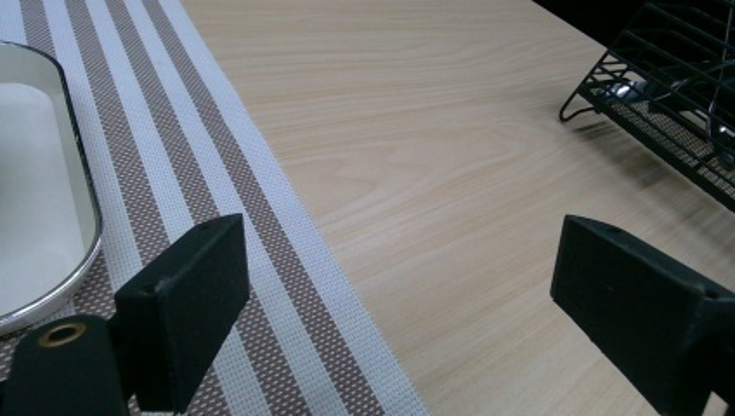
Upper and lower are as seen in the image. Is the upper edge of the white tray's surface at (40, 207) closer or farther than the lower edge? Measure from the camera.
farther
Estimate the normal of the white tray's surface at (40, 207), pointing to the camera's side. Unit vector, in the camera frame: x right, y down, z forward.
(0.23, -0.64, -0.73)
